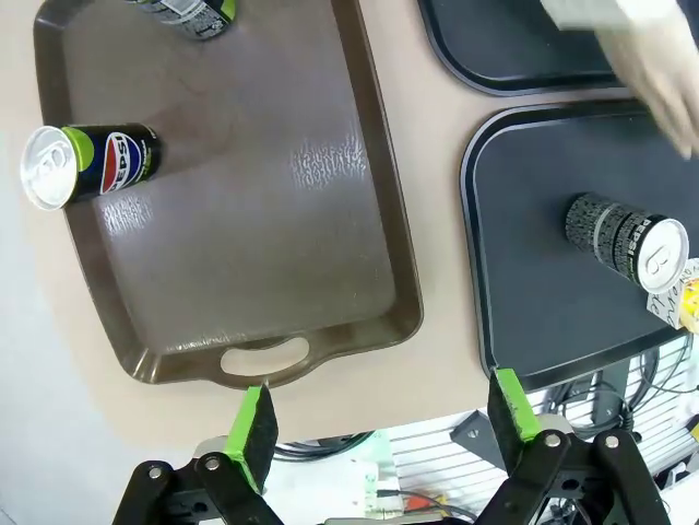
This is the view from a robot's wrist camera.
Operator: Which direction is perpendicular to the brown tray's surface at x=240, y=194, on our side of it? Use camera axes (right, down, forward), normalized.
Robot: [0.00, 0.30, -0.96]
